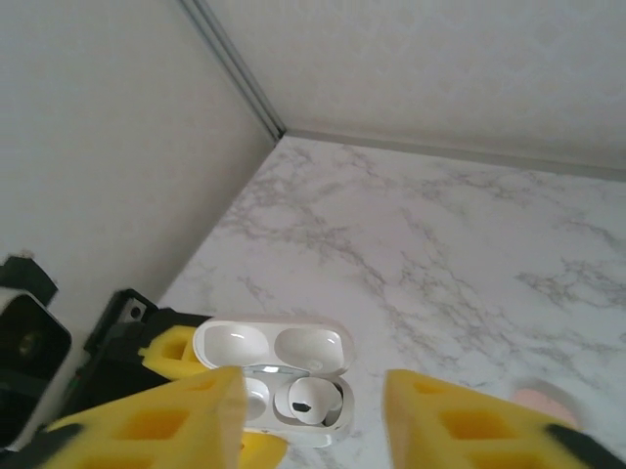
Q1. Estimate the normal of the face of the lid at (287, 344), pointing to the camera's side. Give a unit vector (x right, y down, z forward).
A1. x=-0.16, y=0.28, z=-0.95

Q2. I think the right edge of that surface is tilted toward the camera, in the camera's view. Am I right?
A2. Yes.

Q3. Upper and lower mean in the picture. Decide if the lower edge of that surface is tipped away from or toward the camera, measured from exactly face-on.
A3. Away.

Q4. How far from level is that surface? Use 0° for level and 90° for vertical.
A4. 54°.

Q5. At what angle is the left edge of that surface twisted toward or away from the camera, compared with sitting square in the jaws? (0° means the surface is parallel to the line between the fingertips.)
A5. Away by 9°.

